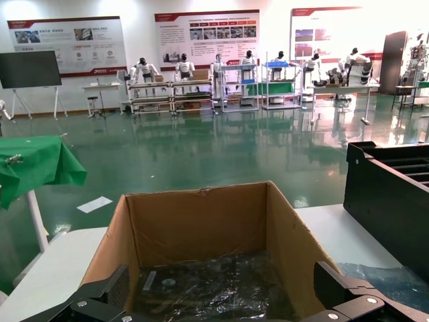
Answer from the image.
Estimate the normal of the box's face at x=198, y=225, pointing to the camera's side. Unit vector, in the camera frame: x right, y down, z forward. [0.11, 0.32, -0.94]
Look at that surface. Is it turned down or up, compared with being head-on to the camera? down
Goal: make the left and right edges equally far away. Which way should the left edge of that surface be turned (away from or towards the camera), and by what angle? turn it away from the camera by 4 degrees
